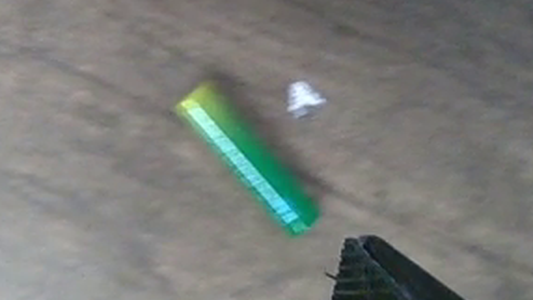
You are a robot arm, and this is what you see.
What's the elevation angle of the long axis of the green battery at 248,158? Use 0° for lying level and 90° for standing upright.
4 deg.
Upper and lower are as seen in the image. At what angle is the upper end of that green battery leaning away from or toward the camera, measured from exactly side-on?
4 deg toward.
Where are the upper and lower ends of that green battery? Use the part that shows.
189,93 and 309,228
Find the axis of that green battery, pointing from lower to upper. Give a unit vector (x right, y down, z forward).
x=-0.66, y=-0.74, z=-0.08
